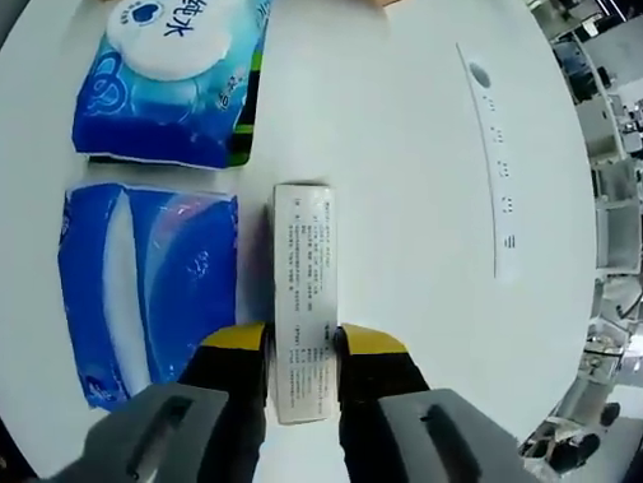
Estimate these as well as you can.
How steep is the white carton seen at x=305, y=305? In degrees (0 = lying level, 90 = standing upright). 10 degrees
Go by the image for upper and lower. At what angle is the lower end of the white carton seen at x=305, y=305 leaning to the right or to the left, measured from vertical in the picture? 0 degrees
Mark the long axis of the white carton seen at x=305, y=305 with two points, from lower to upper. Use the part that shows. x=305, y=424 and x=304, y=185
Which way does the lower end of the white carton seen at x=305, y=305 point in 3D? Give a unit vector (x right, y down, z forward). [0.02, 0.99, -0.16]
